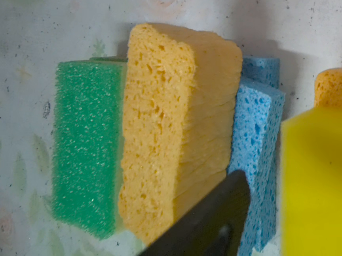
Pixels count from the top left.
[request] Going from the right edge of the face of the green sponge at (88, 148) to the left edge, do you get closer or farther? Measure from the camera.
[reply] farther
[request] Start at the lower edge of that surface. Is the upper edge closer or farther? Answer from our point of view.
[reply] closer
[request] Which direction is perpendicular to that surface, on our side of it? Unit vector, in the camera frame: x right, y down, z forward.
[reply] x=-0.80, y=0.20, z=-0.56
